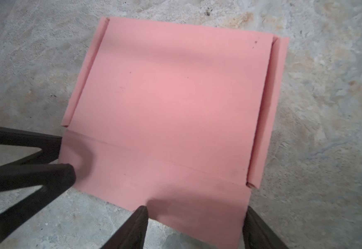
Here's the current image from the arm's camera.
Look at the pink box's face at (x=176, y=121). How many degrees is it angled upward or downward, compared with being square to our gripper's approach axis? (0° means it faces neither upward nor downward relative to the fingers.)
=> 38° upward
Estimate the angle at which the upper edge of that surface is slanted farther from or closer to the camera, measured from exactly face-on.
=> 16° farther from the camera
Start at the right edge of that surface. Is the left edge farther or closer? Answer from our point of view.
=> Farther
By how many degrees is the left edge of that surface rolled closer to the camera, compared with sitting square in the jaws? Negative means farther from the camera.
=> -10
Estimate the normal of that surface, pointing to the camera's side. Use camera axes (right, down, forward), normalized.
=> (-0.23, -0.25, -0.94)
